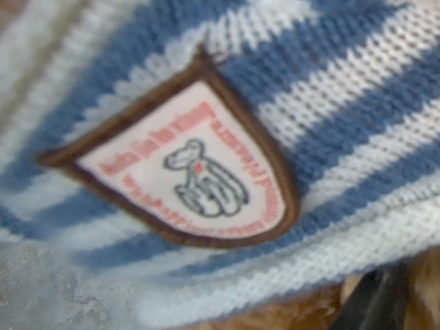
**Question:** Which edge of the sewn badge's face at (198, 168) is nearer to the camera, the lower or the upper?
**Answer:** The upper edge

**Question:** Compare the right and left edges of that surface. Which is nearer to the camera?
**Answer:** The right edge

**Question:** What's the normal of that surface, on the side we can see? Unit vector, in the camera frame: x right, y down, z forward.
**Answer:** [-0.47, 0.62, -0.63]

